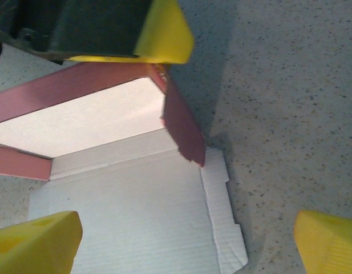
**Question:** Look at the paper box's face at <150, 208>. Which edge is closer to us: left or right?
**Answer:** the right edge

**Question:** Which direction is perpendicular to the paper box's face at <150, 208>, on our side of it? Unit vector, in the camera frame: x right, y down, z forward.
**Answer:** (-0.30, -0.32, -0.90)

